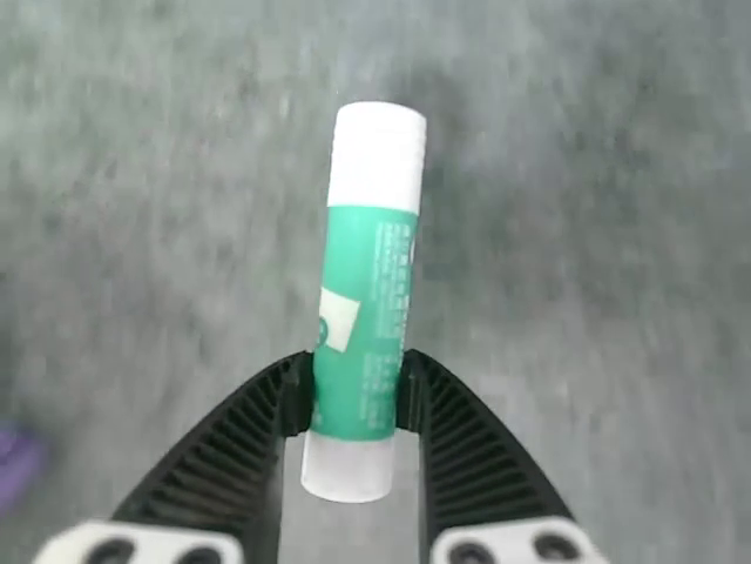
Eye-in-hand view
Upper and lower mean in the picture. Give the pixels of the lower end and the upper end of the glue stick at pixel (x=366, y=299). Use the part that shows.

(x=345, y=501) and (x=386, y=102)

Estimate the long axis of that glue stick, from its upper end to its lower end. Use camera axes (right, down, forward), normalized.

x=-0.10, y=0.99, z=0.01

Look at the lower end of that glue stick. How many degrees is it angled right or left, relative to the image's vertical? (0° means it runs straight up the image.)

left by 6 deg

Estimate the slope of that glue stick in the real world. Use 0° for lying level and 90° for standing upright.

9 deg

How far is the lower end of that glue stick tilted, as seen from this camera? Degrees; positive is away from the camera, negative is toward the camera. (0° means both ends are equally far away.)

3

